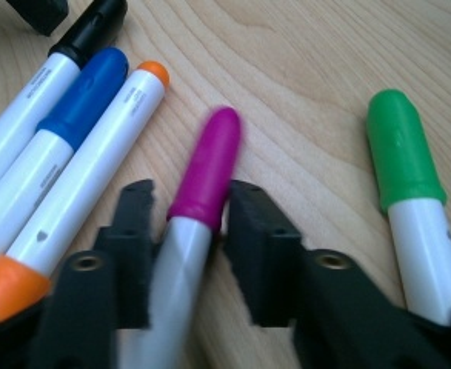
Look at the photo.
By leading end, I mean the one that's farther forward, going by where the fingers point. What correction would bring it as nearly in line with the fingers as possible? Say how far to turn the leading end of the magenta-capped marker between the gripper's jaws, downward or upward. turn it downward by 40°
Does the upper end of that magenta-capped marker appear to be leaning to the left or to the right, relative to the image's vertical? to the right
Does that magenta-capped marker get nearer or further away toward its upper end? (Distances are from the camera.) further away
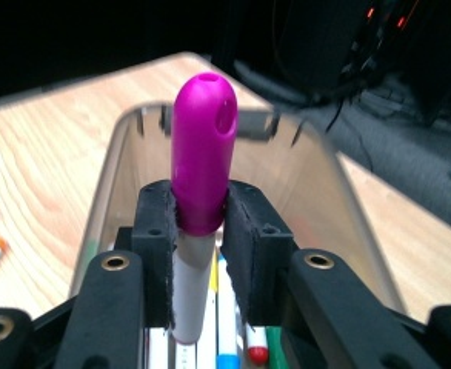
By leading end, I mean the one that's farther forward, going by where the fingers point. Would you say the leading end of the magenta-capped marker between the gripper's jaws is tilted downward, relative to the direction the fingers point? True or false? true
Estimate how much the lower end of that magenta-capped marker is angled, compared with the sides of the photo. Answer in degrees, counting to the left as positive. 5
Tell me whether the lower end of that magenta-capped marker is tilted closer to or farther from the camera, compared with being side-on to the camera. farther from the camera
